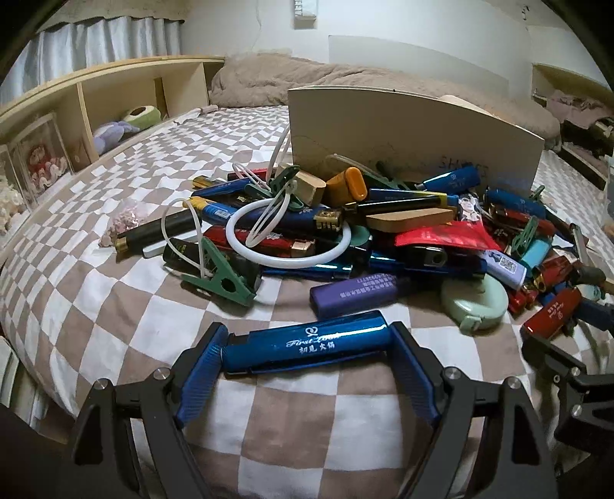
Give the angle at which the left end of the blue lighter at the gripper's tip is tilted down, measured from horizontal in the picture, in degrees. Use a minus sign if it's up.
10
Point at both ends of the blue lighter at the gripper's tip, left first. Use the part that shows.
(221, 357) and (389, 327)
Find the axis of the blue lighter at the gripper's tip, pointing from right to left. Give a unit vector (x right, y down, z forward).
x=-0.98, y=0.16, z=-0.08
